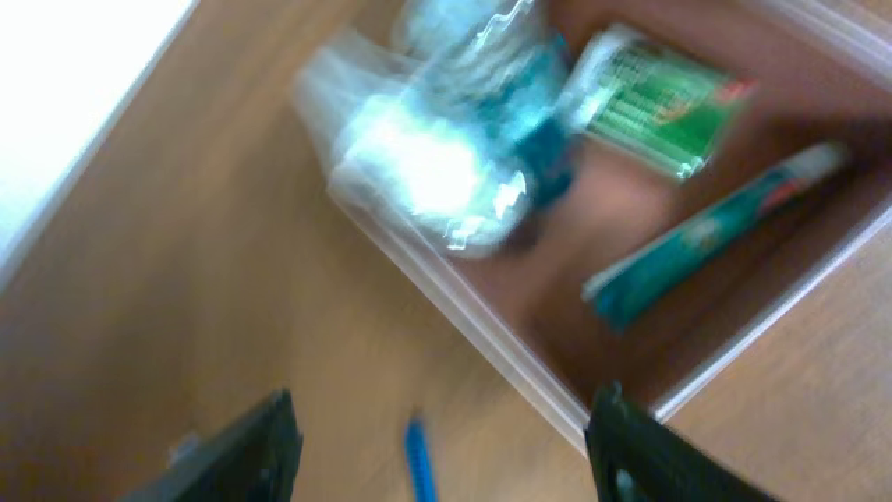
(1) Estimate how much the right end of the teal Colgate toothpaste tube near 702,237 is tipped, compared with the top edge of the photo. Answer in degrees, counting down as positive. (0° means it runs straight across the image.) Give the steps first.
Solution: Ends: right 841,144; left 592,310
Result: -34
